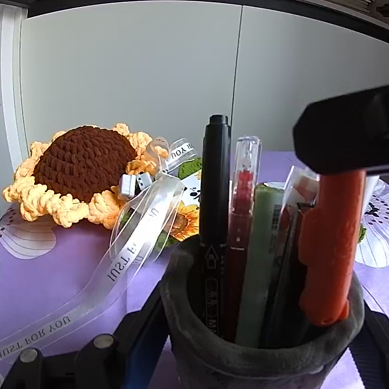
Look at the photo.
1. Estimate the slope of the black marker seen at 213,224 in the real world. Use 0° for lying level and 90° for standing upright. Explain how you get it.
Ends: upper 219,114; lower 213,334
Axis, lower to upper (right, down, forward): [0.03, -1.00, -0.01]
Up: [-0.01, -0.89, -0.46]
Result: 63 degrees
